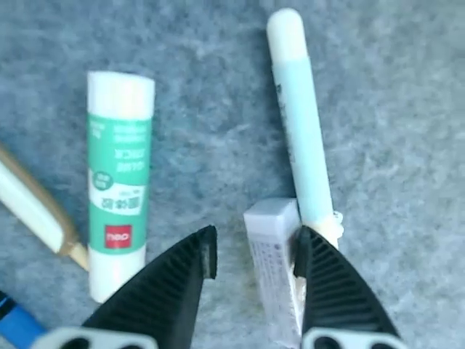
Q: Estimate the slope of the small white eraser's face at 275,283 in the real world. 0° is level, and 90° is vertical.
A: 30 degrees
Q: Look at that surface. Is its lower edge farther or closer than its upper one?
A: farther
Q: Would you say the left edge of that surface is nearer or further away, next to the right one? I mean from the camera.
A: further away
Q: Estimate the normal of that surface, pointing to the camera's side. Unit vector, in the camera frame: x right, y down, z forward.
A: (-0.52, 0.36, -0.78)
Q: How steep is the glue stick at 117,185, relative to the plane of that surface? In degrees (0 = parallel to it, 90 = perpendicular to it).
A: 9 degrees
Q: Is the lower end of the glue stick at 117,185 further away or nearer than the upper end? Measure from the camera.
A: further away
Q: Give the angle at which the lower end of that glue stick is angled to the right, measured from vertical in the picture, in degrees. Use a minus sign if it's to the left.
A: 0
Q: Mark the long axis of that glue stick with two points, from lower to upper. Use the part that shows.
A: 117,301 and 116,72
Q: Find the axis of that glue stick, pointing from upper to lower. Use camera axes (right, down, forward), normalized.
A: (-0.10, 0.95, 0.31)
